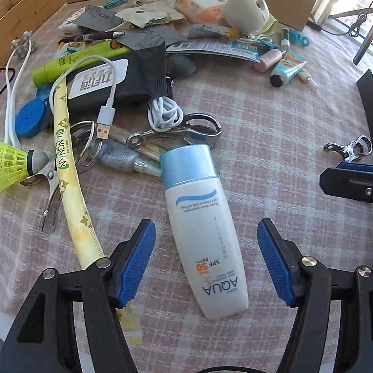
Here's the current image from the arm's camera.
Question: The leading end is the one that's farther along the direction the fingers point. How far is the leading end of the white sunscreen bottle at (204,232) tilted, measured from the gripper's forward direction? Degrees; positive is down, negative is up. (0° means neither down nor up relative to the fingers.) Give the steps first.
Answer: Ends: upper (183,146); lower (227,316)
Axis, lower to upper (right, down, forward): [-0.22, -0.96, 0.16]
Fingers: [0.09, -0.35, 0.93]
Result: -61

